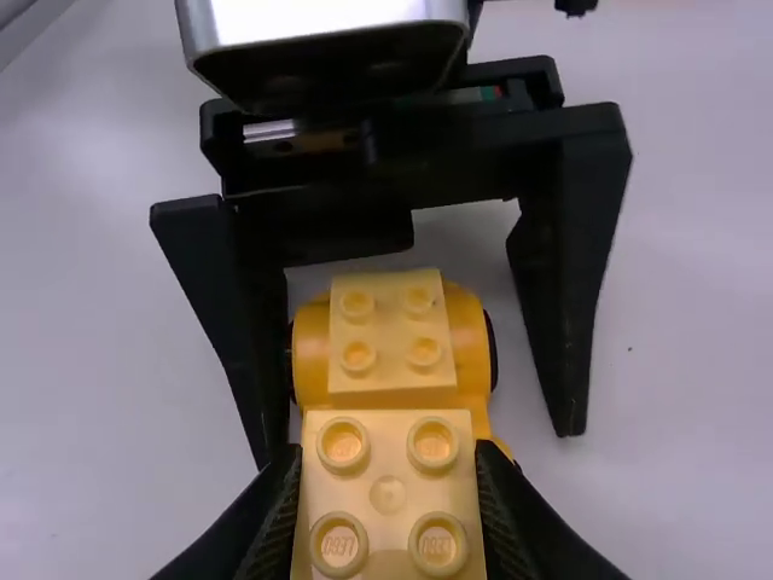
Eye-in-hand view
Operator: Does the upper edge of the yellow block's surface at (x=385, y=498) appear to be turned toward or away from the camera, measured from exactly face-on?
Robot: away
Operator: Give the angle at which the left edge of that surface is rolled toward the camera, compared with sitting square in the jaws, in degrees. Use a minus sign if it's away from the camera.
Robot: 0
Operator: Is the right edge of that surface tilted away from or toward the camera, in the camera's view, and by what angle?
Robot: 1 degree toward
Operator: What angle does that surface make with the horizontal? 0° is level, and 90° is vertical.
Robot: 6 degrees
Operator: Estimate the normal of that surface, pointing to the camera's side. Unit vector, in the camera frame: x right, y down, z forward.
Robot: (-0.02, -0.54, -0.84)
